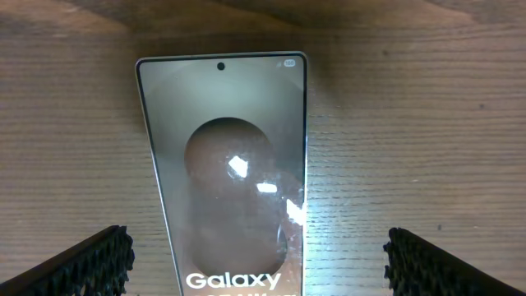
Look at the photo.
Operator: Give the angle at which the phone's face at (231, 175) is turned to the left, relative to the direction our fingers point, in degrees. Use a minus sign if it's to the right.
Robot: -1
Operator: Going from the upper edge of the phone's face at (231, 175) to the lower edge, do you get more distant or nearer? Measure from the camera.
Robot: More distant
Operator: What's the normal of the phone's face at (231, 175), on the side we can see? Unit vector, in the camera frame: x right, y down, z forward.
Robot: x=0.01, y=0.35, z=-0.94
